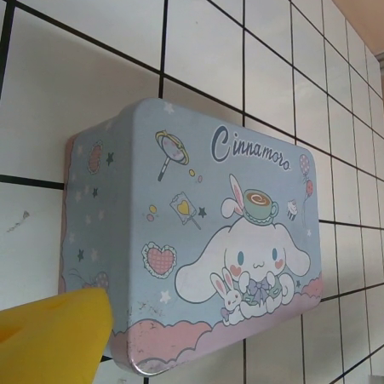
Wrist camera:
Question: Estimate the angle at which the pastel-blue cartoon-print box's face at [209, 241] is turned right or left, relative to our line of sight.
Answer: Right by 44°.

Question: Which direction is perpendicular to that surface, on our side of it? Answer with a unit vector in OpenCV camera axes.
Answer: (0.65, -0.10, -0.75)

